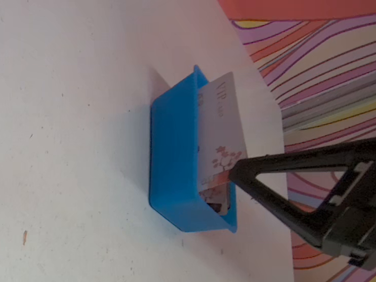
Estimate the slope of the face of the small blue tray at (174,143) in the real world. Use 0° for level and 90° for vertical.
85°

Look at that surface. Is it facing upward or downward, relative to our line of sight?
up

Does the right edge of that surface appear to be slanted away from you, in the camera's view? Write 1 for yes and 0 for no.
0

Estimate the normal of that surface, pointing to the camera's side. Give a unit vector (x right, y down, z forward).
(-0.49, -0.46, -0.74)

